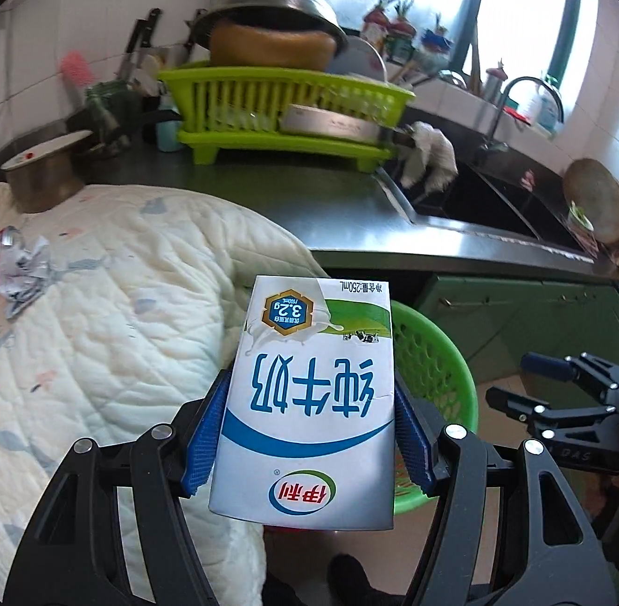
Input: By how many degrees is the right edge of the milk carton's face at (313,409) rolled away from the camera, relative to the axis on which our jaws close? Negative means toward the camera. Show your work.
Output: Normal (right, down, forward): [-0.04, -0.58, -0.82]
Line between the fingertips: [1.00, 0.01, 0.01]
Result: -3
